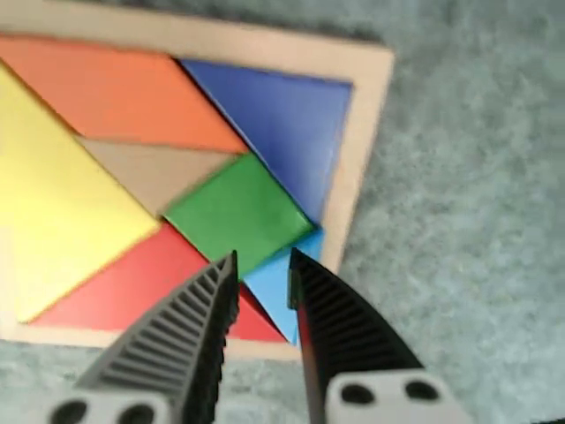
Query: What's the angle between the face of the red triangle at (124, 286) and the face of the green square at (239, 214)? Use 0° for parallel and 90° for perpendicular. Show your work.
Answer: Normal (right, down, forward): (0.06, 0.49, -0.87)
Other normal: (0.08, 0.46, -0.88)
Result: 2°.
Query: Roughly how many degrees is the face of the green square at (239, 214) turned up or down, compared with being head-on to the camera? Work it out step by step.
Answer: Normal (right, down, forward): (0.08, 0.46, -0.88)
Result: 28° down.
